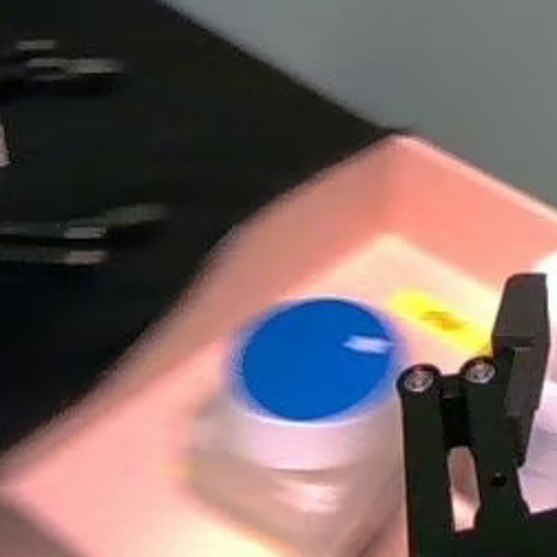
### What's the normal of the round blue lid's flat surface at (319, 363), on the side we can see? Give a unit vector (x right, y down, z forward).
(-0.01, -0.65, -0.76)

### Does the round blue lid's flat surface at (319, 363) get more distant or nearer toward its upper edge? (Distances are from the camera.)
More distant

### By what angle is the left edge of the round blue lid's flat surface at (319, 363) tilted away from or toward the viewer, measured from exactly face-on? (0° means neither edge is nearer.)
Toward the viewer by 1°

